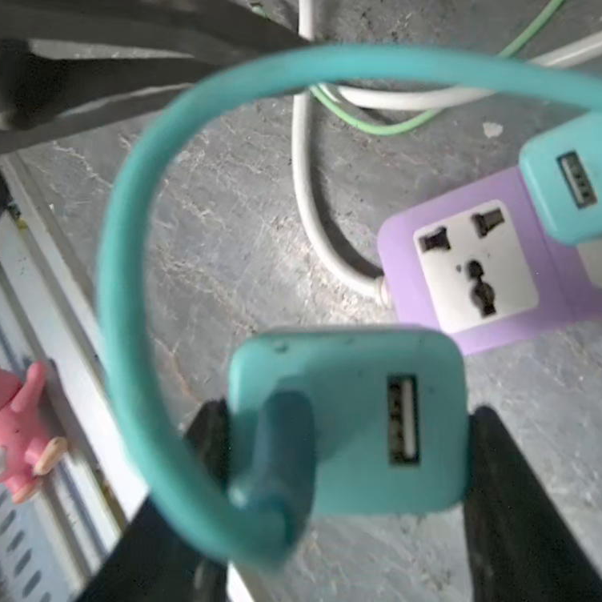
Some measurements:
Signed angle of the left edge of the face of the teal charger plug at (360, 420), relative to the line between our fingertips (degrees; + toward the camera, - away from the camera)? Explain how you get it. Normal (right, down, forward): (-0.06, 0.05, -1.00)
Line between the fingertips: (1.00, 0.01, -0.08)
Result: 2
